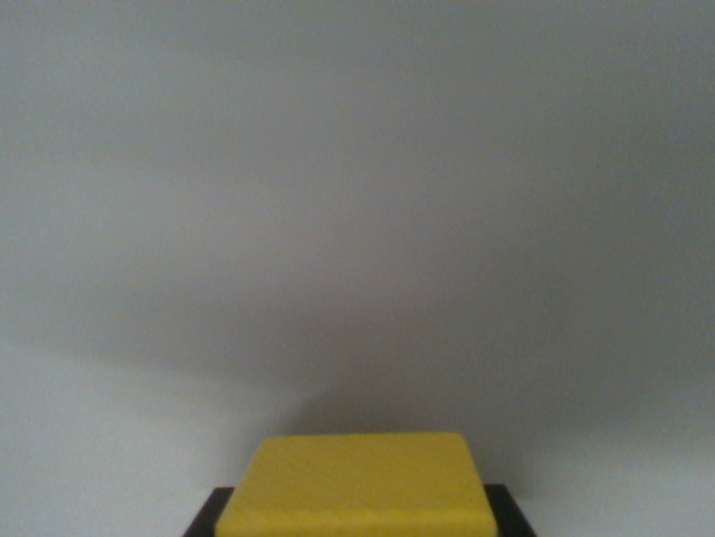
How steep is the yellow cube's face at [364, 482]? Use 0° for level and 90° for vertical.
82°

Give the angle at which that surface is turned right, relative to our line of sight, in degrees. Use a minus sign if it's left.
-4

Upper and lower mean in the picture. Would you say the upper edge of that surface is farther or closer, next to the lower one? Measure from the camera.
farther

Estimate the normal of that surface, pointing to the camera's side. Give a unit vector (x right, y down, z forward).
(-0.04, -0.98, -0.20)

